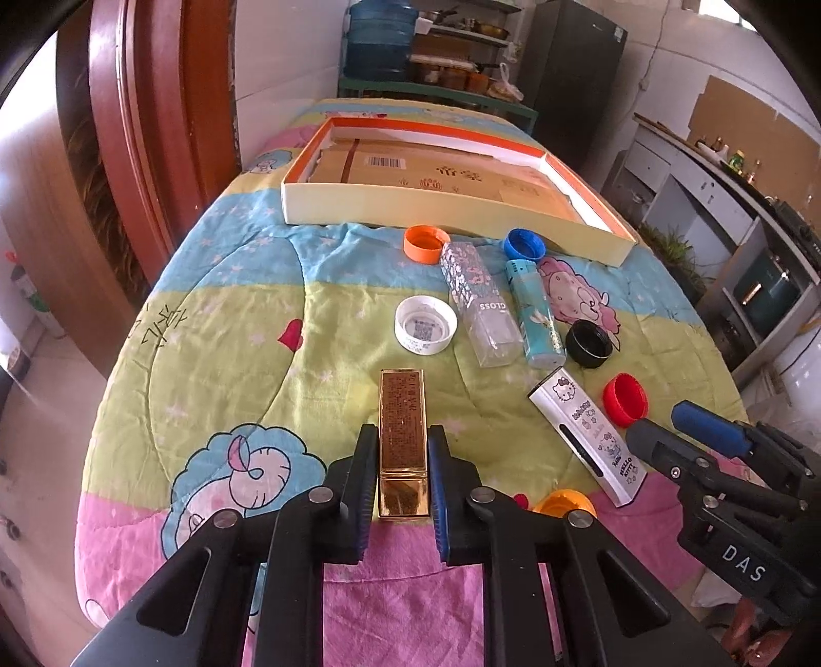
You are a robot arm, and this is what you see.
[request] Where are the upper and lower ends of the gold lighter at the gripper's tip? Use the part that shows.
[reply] (401, 369) and (404, 519)
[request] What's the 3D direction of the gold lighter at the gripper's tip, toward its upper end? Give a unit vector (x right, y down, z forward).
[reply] (-0.03, -0.76, 0.65)
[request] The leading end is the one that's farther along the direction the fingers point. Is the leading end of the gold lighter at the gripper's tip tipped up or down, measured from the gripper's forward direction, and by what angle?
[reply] 38° up
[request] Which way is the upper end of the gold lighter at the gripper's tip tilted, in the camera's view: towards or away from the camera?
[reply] away
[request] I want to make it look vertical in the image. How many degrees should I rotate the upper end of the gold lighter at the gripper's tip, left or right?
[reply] turn it 1° right
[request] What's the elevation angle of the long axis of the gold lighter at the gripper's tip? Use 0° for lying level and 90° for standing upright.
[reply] 1°
